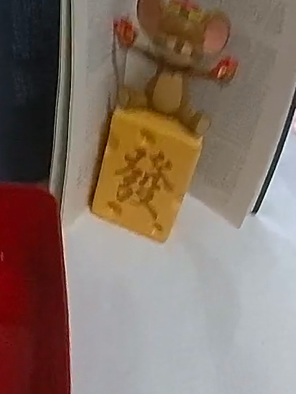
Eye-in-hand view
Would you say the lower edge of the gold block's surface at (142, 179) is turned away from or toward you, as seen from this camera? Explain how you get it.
Normal (right, down, forward): [-0.18, 0.46, -0.87]
Result: Away.
